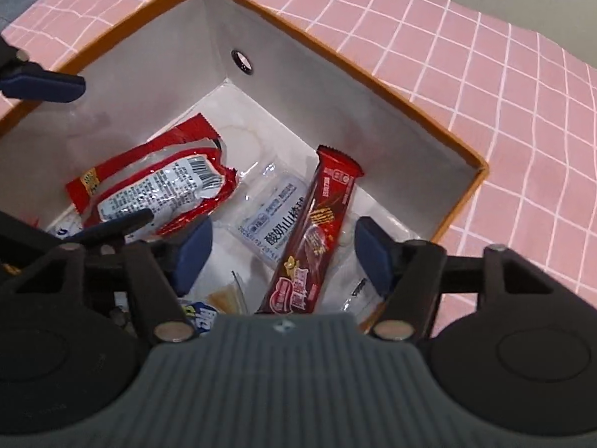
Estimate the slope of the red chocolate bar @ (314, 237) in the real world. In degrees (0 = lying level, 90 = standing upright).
3 degrees
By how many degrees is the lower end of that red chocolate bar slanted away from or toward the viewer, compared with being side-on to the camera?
21 degrees toward
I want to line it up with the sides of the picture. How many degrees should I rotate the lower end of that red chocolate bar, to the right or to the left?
turn it 20 degrees right
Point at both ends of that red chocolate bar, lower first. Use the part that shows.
(282, 321) and (343, 152)
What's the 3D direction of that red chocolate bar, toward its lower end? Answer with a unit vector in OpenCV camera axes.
x=-0.33, y=0.88, z=-0.35
